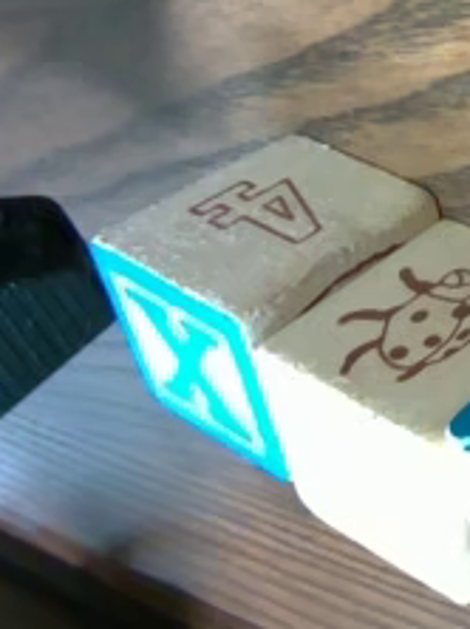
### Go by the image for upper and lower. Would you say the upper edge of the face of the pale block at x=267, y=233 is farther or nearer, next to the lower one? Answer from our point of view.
Farther

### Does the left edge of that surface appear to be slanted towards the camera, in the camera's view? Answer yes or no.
No

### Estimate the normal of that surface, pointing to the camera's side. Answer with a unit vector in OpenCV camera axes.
x=-0.22, y=-0.73, z=-0.65

